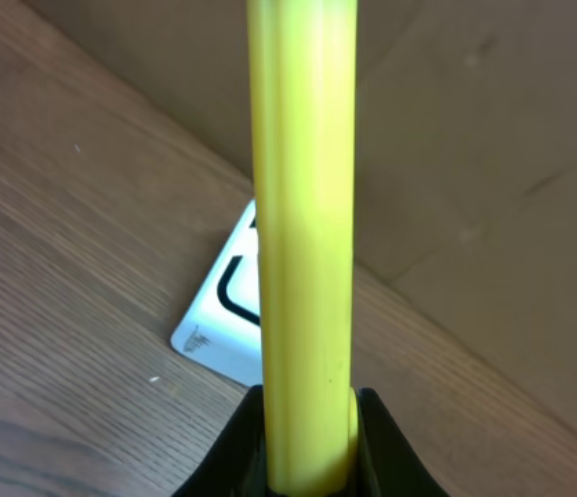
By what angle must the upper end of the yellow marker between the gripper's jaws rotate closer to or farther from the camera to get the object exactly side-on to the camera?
turn it 14 degrees farther from the camera

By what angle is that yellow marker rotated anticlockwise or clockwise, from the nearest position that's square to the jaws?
1 degree anticlockwise

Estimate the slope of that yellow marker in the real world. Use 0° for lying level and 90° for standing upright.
33 degrees

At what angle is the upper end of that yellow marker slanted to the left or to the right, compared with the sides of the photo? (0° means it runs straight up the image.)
1 degree left

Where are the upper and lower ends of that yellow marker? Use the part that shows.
x=301, y=0 and x=312, y=495

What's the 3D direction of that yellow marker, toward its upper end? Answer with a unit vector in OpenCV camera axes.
[-0.03, -0.98, -0.19]

